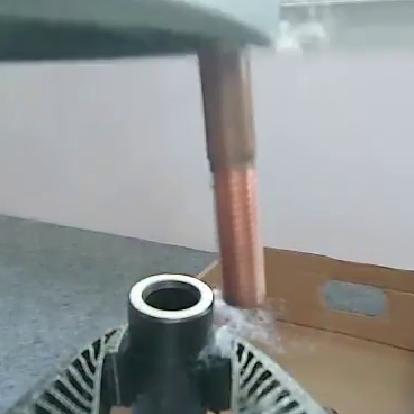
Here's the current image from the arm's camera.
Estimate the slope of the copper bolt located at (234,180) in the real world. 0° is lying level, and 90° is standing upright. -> 79 degrees
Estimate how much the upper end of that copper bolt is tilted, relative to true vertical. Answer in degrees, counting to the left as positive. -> 3
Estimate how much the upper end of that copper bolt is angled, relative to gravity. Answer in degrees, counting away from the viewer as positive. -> 11
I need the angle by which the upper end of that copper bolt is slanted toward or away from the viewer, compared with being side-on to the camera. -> 5 degrees toward
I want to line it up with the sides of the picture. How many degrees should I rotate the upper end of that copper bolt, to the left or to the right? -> Turn it 5 degrees right
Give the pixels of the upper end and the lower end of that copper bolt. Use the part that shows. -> (223,44) and (244,308)
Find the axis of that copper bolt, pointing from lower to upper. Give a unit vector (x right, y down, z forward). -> (-0.09, -0.99, -0.13)
